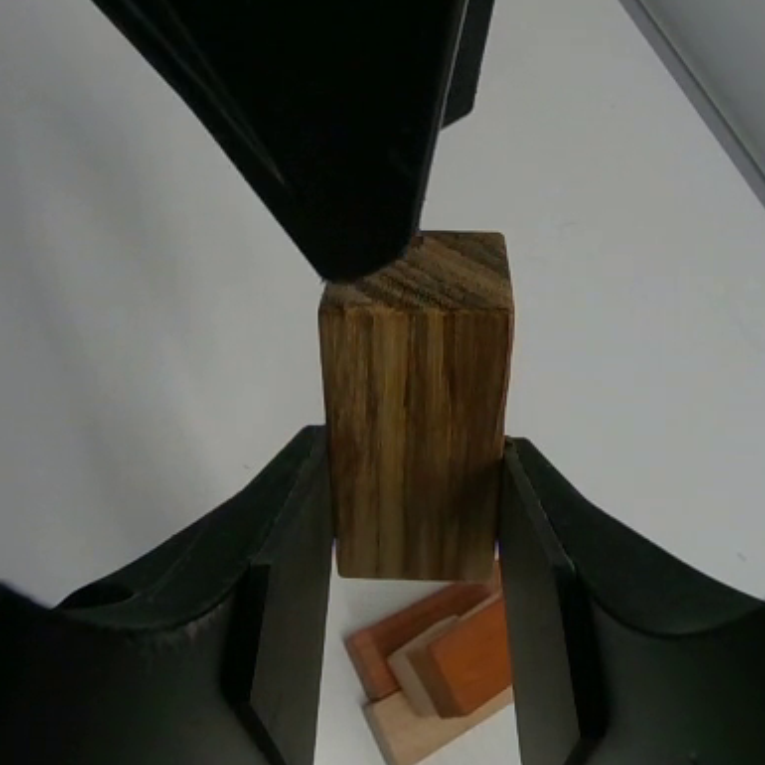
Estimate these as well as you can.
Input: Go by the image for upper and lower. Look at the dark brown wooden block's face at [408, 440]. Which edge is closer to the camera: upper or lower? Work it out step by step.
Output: Normal (right, down, forward): (-0.03, 0.56, -0.83)
Result: upper
